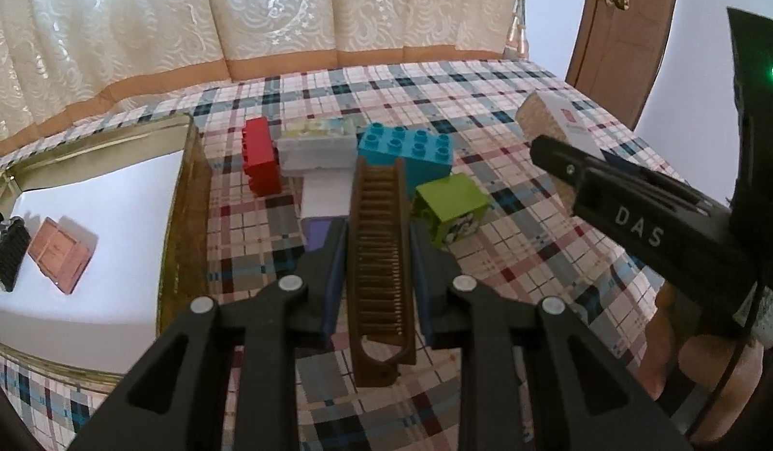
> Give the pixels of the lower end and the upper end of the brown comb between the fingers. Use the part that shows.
(381, 386) and (378, 156)
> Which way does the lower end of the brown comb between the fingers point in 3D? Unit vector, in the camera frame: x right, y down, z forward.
x=0.02, y=0.89, z=-0.46
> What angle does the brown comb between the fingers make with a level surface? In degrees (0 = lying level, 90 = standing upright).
10°.
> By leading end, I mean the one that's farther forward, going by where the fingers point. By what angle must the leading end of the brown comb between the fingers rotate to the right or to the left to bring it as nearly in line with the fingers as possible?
0°.
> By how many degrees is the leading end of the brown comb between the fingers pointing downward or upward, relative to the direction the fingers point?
Up by 34°.
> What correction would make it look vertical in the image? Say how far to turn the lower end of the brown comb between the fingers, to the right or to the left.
Turn it left by 1°.
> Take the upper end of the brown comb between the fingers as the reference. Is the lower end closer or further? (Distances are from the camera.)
Closer.
